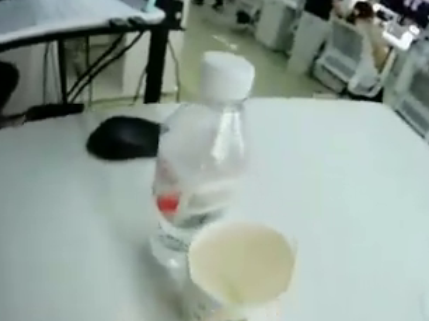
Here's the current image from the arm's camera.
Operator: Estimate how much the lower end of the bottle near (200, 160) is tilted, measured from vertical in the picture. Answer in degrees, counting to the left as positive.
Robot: 20
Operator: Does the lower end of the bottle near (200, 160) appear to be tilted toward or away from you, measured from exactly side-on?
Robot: away
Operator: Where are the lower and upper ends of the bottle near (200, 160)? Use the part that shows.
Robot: (161, 264) and (236, 55)
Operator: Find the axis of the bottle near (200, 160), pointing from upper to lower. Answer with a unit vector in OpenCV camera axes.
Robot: (-0.33, 0.85, 0.42)
